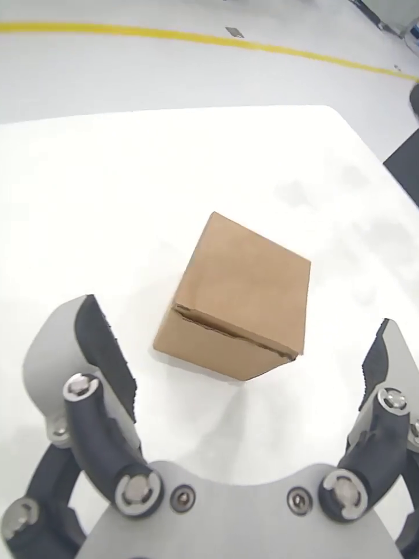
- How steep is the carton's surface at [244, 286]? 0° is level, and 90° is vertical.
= 2 deg
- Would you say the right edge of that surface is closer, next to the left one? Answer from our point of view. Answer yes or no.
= no
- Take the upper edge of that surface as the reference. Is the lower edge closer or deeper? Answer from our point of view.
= closer
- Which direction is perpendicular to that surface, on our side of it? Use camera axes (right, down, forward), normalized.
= x=0.30, y=-0.48, z=-0.82
